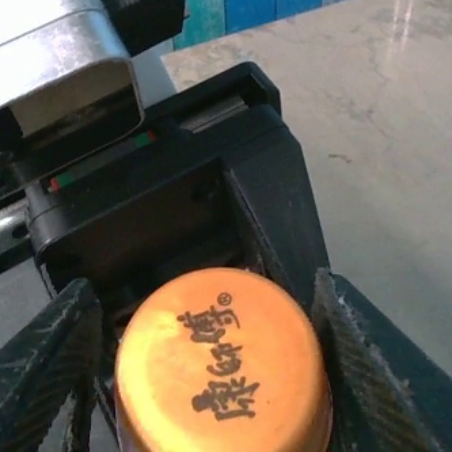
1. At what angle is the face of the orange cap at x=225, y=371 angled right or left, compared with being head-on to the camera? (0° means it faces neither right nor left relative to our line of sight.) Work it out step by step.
Normal (right, down, forward): x=-0.04, y=-0.45, z=-0.89
Result: 2 degrees left.
